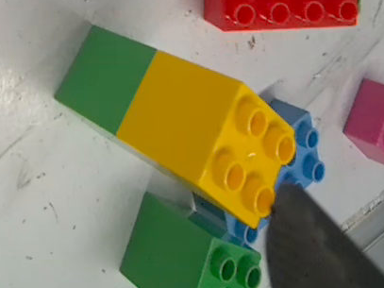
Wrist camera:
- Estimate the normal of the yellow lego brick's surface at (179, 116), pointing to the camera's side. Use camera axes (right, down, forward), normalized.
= [-0.54, -0.38, -0.75]
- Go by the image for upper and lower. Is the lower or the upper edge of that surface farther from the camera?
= upper
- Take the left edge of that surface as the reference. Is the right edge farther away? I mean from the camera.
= no
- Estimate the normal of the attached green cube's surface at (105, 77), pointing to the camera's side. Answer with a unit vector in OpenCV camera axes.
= [-0.54, -0.39, -0.75]
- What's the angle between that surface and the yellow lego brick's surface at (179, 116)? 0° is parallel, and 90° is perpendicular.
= 0°
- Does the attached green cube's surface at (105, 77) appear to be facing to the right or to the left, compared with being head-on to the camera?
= left
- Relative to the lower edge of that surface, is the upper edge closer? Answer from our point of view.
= no
